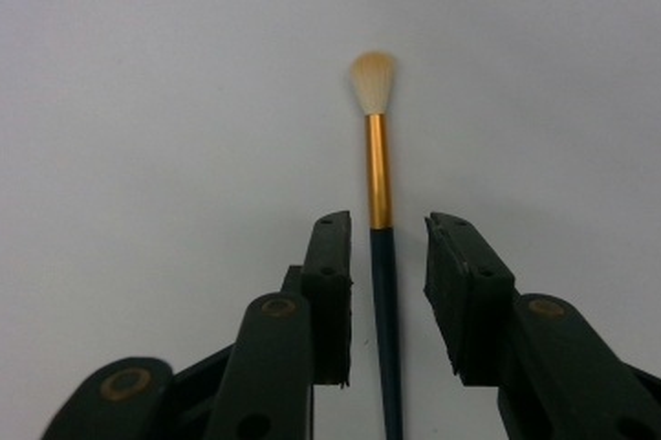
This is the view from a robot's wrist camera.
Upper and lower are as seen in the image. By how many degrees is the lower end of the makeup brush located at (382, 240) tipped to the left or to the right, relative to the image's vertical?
3° right
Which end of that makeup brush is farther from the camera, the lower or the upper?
Lower
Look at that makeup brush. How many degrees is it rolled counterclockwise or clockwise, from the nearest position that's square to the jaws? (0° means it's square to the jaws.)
4° CCW
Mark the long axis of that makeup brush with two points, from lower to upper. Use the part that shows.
(394, 439) and (370, 52)
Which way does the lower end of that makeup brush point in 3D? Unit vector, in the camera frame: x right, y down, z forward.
x=0.08, y=0.98, z=0.18
